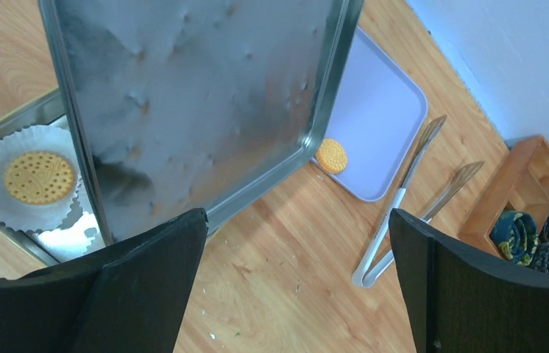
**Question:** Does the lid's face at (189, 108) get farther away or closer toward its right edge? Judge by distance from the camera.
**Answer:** farther away

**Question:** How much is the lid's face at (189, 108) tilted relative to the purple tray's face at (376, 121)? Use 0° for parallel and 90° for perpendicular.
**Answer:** 55 deg

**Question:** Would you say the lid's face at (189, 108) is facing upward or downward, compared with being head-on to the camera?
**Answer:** down

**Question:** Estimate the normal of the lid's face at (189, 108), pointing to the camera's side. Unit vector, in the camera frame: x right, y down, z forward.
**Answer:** x=0.67, y=0.56, z=-0.50

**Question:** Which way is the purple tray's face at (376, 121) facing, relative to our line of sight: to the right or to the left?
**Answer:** right

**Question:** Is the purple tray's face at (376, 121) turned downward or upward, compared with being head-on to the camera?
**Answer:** up

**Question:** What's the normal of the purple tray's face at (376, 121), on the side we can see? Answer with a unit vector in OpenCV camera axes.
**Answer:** x=0.32, y=-0.18, z=-0.93

